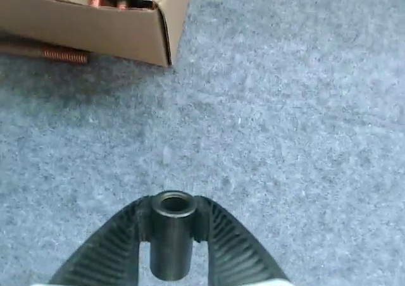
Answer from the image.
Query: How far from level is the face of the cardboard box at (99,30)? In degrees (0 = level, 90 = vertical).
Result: 87°
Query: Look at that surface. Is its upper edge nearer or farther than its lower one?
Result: nearer
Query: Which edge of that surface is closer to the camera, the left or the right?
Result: the right edge
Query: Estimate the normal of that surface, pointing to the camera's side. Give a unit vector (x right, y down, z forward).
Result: [-0.10, 0.99, -0.10]
